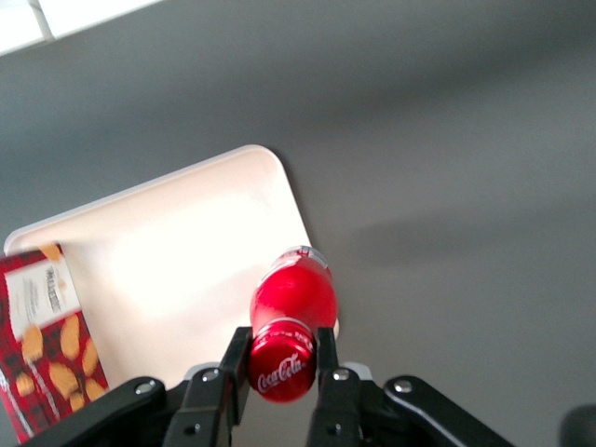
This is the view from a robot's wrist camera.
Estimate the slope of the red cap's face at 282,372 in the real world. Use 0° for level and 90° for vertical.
2°
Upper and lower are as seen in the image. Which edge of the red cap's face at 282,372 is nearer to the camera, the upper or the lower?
The upper edge
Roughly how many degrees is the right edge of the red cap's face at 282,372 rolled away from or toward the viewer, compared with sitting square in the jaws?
0°
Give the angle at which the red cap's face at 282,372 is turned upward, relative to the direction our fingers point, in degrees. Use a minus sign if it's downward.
2
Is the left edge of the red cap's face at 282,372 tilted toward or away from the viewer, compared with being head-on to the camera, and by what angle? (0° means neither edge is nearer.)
Away from the viewer by 3°
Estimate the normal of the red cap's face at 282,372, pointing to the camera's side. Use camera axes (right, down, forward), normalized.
x=-0.01, y=0.09, z=-1.00
